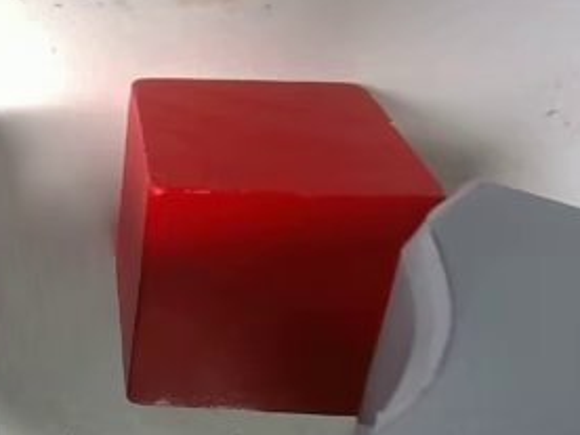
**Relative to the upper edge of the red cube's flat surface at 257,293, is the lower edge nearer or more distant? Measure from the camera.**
More distant.

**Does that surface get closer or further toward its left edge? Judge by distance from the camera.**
Closer.

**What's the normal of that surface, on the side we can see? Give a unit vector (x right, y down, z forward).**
[0.20, 0.48, -0.85]

